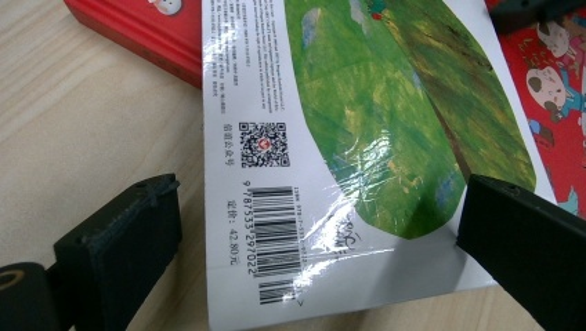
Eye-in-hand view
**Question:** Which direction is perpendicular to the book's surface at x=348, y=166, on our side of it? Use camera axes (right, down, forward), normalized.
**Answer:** (0.23, -0.27, -0.94)

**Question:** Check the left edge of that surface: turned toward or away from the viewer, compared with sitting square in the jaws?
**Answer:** Toward the viewer.

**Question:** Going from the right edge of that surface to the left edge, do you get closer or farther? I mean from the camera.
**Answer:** Closer.

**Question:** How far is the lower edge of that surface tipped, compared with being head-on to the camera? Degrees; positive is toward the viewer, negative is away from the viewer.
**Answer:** 17

